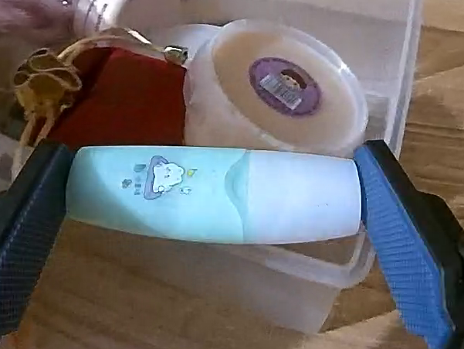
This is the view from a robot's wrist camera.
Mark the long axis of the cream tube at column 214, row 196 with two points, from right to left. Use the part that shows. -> column 361, row 198 and column 67, row 184
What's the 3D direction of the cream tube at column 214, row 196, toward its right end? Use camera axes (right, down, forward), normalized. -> [1.00, 0.04, 0.00]
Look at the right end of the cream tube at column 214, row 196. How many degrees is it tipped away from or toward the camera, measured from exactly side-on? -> 2 degrees toward
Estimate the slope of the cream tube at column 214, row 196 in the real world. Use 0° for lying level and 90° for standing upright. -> 5 degrees
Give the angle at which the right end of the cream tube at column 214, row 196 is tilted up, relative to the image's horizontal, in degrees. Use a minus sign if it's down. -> -3
